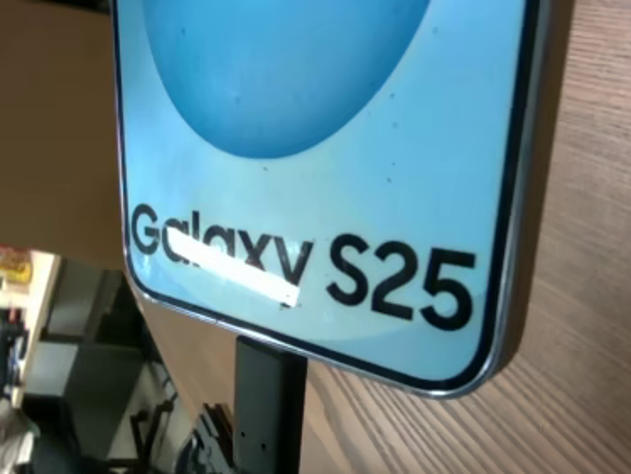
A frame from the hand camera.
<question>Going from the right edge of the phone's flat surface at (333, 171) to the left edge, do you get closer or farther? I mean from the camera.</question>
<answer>farther</answer>
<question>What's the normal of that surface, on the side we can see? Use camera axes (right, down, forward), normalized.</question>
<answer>(-0.61, 0.10, -0.79)</answer>
